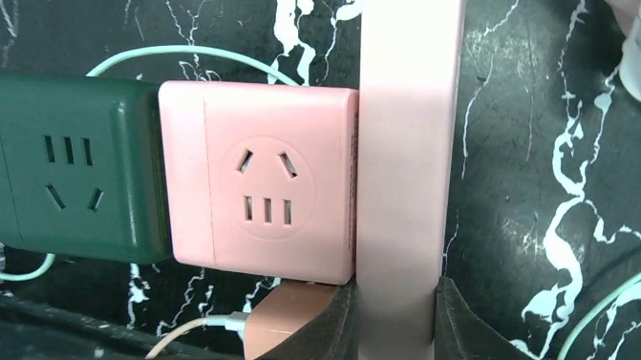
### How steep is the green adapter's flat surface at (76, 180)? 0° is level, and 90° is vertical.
2°

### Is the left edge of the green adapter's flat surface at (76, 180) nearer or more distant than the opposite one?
More distant

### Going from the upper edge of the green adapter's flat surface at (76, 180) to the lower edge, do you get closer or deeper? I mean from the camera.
Deeper

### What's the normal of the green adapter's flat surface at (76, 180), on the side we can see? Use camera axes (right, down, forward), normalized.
x=-0.26, y=0.16, z=-0.95

